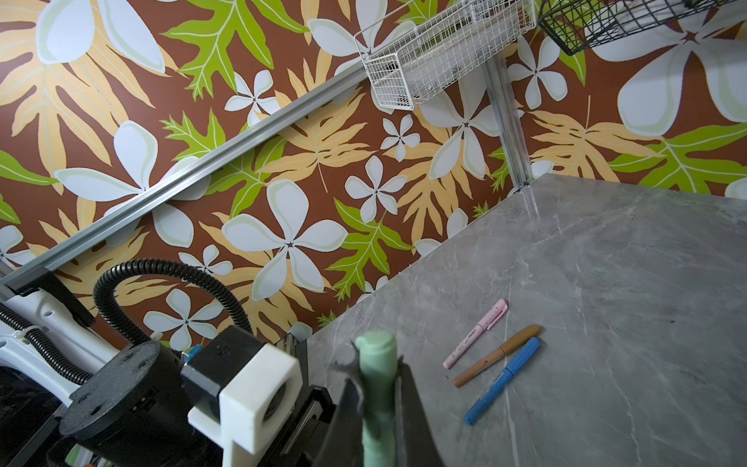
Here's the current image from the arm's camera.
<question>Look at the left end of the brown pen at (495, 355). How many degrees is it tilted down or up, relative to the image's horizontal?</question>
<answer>35 degrees down.</answer>
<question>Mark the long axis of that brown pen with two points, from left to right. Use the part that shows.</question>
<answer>(453, 384) and (539, 325)</answer>
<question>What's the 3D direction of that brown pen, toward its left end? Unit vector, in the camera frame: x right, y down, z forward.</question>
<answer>(-0.84, 0.54, 0.00)</answer>
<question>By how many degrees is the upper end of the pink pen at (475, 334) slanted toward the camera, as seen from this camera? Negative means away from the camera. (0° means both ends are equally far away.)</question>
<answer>-16</answer>
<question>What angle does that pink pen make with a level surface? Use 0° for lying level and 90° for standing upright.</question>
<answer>1 degree.</answer>
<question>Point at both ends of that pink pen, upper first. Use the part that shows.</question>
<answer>(506, 301) and (444, 366)</answer>
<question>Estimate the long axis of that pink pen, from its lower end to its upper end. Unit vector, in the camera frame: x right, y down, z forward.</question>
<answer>(0.77, -0.59, 0.22)</answer>
